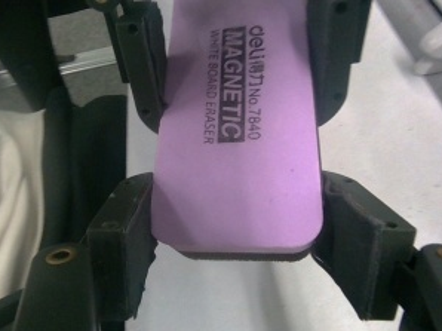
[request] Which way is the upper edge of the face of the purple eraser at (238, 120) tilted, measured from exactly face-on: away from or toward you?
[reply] away from me
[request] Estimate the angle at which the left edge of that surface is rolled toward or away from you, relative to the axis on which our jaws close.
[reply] away from me by 11°
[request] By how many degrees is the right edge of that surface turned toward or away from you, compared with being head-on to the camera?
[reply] toward me by 7°
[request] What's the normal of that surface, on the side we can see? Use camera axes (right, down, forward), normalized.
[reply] [-0.14, -0.37, -0.92]
